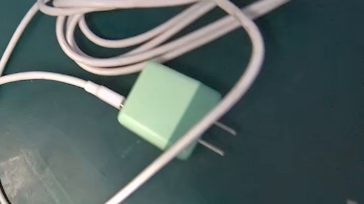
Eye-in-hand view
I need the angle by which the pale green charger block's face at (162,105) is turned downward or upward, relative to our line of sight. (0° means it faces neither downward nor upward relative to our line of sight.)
9 degrees up
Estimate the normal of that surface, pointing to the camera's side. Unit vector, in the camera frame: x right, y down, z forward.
x=0.04, y=-0.17, z=-0.98
